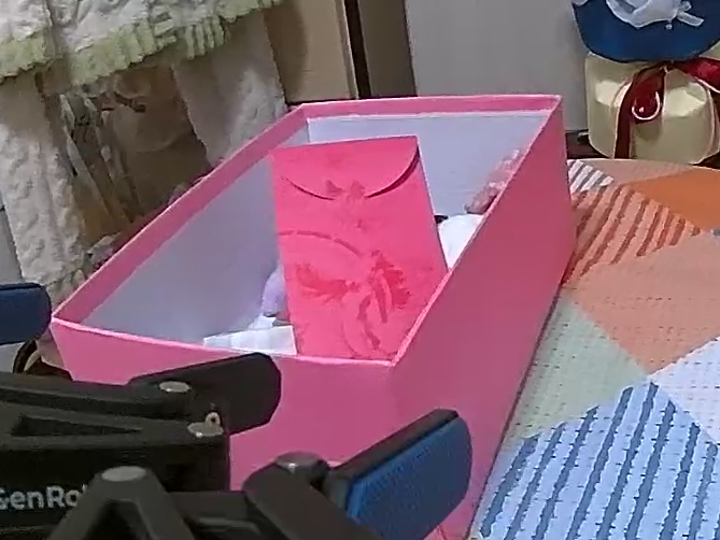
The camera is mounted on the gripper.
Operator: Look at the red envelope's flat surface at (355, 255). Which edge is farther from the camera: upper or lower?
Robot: Upper
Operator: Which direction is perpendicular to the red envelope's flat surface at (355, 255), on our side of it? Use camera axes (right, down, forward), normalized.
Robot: x=0.00, y=-0.50, z=-0.87
